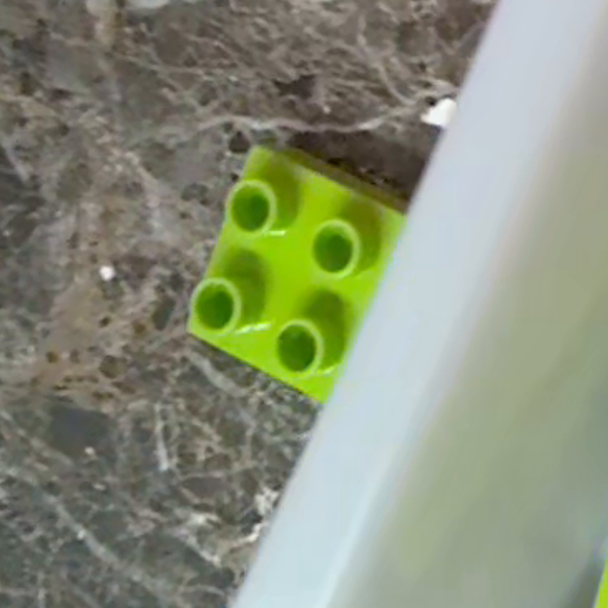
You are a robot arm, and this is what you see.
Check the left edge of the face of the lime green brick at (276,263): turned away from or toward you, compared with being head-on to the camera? Away.
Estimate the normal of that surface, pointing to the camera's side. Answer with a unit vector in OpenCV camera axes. (-0.59, 0.06, -0.81)
